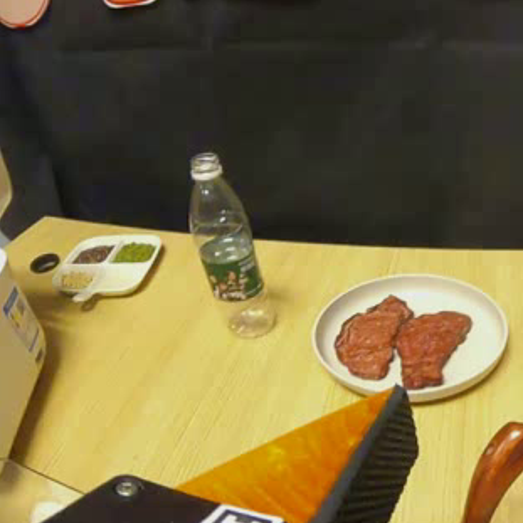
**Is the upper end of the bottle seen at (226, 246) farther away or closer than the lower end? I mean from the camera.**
closer

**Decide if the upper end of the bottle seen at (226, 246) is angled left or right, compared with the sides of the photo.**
left

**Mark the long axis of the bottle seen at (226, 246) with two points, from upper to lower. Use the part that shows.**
(202, 153) and (257, 336)

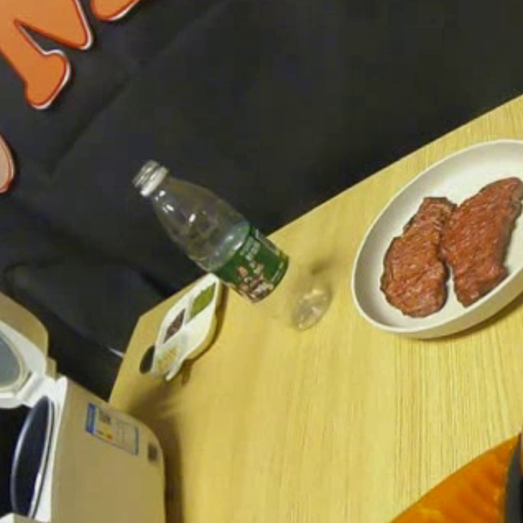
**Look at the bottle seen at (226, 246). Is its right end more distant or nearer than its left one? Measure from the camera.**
more distant

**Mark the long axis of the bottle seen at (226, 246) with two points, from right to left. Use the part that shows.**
(322, 316) and (138, 171)

